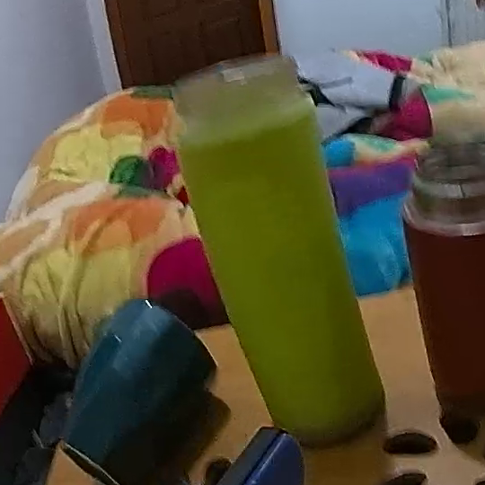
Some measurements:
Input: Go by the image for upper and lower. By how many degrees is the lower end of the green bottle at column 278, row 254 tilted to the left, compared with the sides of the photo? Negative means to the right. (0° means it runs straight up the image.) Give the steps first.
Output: Ends: lower column 342, row 442; upper column 234, row 62
Result: -16
